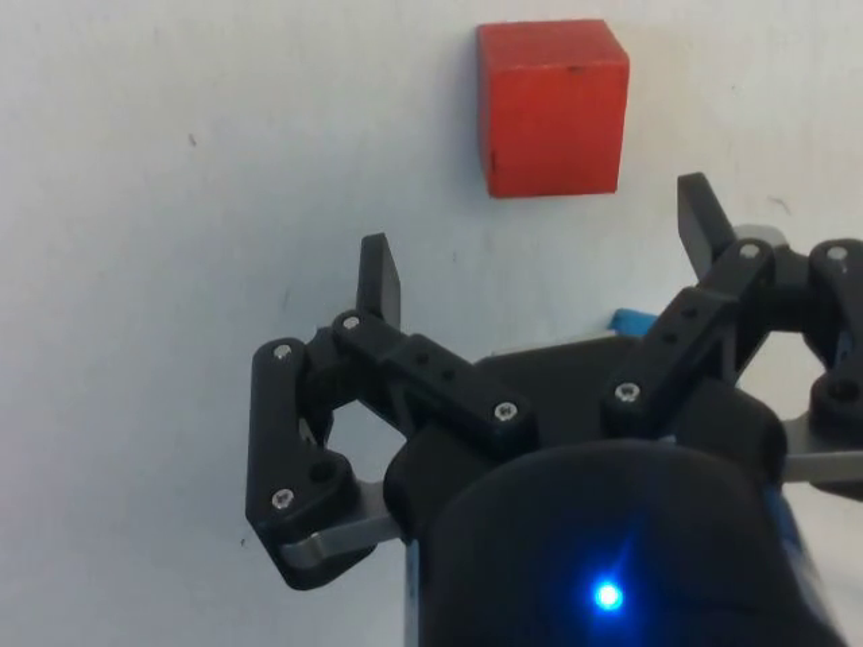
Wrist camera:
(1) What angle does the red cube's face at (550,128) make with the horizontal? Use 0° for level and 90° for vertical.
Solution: 2 degrees
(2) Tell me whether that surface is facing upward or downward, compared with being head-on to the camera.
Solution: down
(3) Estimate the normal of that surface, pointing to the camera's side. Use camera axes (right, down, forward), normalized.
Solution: x=0.03, y=0.60, z=-0.80
